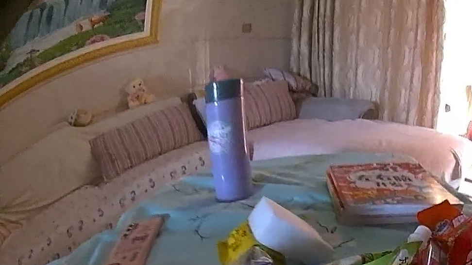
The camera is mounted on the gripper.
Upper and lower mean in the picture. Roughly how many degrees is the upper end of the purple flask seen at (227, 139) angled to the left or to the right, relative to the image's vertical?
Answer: To the left by 5 degrees.
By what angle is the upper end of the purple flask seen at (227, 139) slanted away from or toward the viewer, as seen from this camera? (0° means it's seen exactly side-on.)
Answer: Toward the viewer by 6 degrees.
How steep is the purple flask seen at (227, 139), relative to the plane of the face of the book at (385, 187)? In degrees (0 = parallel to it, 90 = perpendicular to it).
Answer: 86 degrees.
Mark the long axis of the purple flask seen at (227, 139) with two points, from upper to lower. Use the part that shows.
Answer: (223, 78) and (235, 201)
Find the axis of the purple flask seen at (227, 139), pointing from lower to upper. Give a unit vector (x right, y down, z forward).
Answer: (-0.13, -0.99, -0.09)
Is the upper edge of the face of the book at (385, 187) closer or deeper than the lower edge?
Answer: Deeper.
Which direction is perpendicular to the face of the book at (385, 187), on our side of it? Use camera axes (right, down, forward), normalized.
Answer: (-0.11, -0.98, -0.15)
